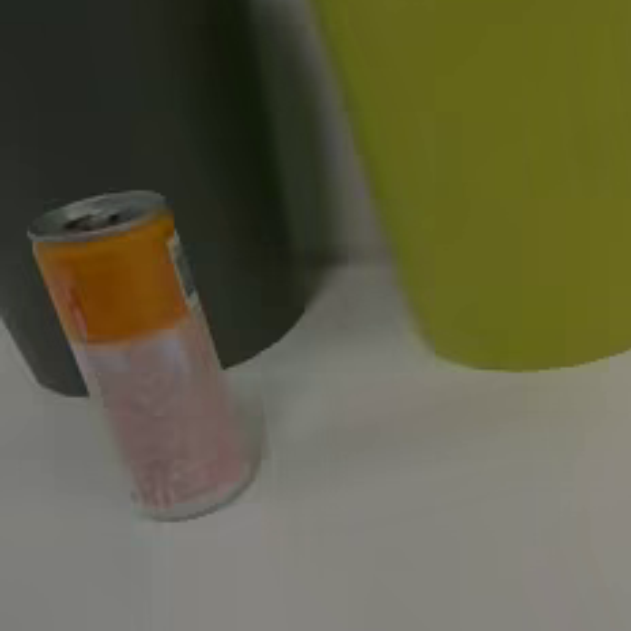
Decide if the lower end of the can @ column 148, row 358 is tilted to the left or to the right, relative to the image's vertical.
right
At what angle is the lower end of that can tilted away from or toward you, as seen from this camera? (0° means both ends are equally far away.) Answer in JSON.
{"direction": "away", "degrees": 23}
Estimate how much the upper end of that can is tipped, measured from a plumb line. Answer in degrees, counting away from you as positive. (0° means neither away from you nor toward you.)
0
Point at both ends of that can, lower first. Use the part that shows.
column 205, row 512 and column 90, row 198
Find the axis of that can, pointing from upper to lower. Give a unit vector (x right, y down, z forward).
[0.23, 0.89, 0.38]
